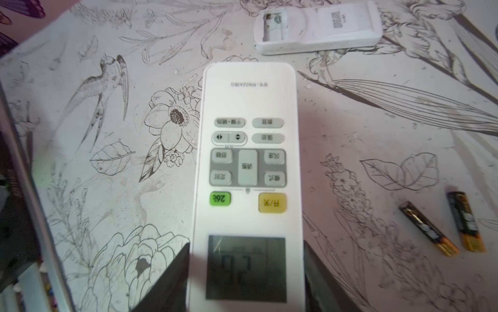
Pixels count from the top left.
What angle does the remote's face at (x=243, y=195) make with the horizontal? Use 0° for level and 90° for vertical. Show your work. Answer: Normal (right, down, forward): x=-0.01, y=-0.23, z=-0.97
Up: x=-0.12, y=-0.29, z=-0.95
Result: 7°
